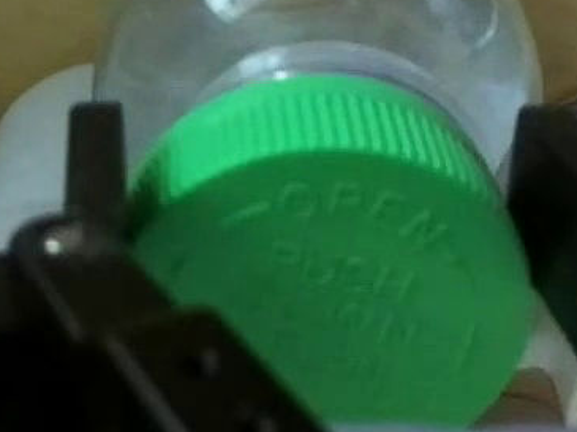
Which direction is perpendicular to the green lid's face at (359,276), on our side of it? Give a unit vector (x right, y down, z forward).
x=0.08, y=0.50, z=-0.86
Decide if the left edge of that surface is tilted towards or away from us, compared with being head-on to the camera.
Towards.
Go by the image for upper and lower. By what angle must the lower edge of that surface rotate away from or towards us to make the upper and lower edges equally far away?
Turn it 33 degrees towards us.
